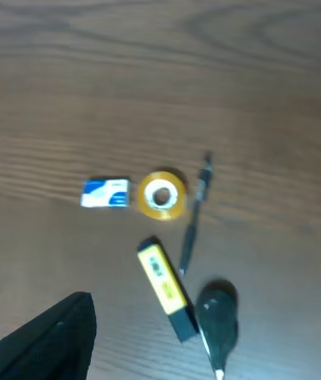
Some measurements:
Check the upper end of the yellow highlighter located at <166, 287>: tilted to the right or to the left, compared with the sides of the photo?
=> Left.
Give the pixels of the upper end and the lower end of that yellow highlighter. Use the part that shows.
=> <142, 241> and <192, 336>
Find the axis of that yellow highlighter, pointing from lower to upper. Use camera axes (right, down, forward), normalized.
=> [-0.46, -0.84, 0.28]
